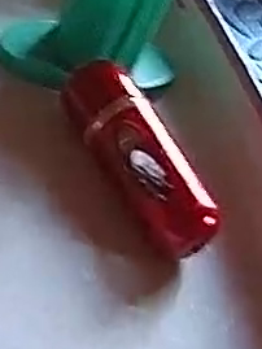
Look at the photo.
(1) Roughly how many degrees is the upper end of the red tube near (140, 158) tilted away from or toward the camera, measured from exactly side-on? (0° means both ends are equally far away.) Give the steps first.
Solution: Ends: upper (80, 67); lower (197, 250)
Axis, lower to upper (right, down, forward): [-0.51, -0.78, 0.37]
Result: Away by 23 deg
